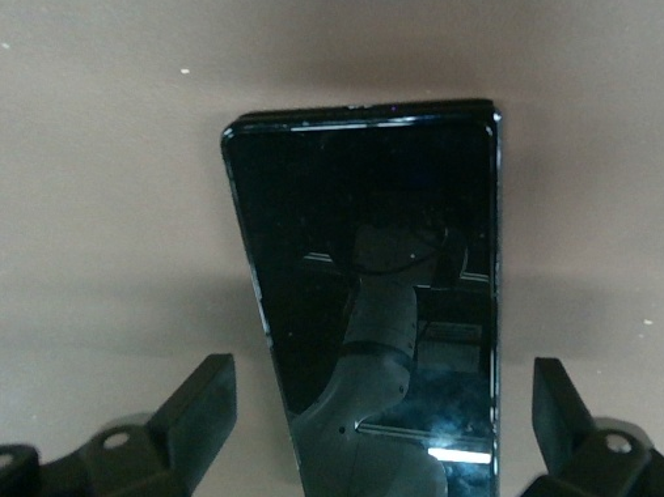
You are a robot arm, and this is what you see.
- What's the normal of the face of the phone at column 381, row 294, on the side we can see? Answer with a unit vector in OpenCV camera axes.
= [-0.20, 0.50, -0.84]
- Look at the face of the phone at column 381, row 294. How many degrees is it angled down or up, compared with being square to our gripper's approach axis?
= down by 16°
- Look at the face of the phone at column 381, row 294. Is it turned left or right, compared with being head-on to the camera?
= left
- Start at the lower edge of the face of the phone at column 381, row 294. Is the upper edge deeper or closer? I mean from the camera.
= closer
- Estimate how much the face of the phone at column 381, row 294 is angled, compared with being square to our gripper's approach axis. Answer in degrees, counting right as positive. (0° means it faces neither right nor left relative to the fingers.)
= -4
